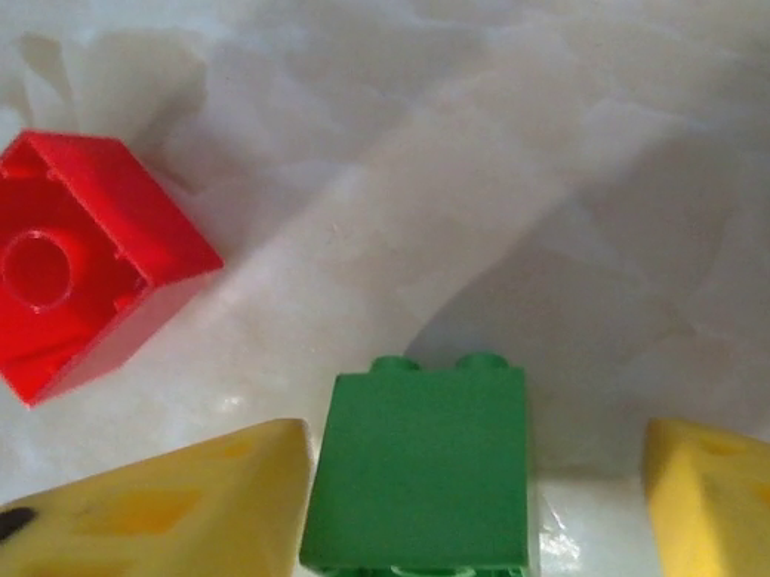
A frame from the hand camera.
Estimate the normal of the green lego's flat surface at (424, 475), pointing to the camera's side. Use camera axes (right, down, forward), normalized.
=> [-0.26, -0.59, -0.76]
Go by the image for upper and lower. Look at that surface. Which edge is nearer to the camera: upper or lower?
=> The lower edge.
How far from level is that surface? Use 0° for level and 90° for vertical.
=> 47°.
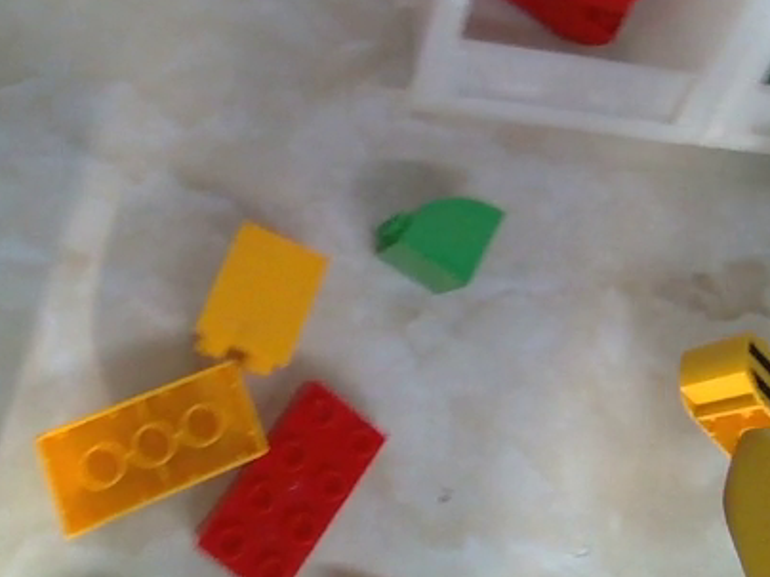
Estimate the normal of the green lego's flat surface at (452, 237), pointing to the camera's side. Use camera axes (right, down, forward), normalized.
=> [0.27, -0.05, -0.96]
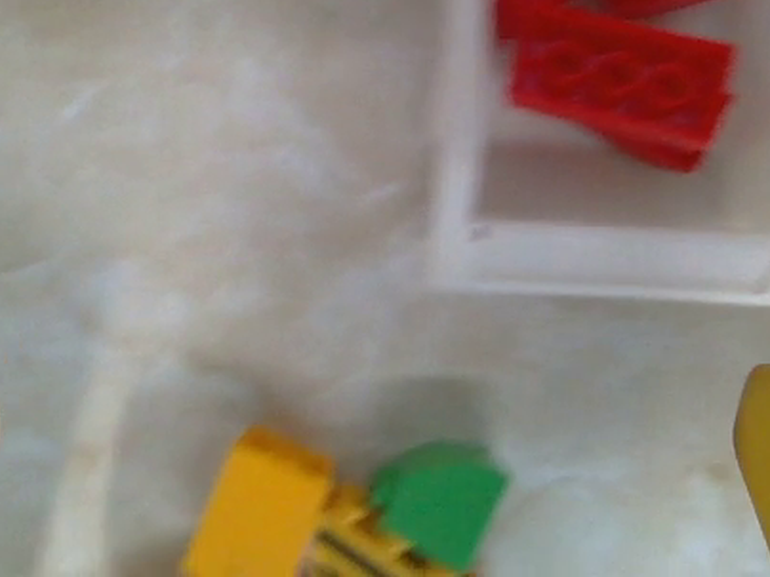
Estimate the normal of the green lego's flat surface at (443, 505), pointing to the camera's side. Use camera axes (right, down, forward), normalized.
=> [0.03, -0.04, -1.00]
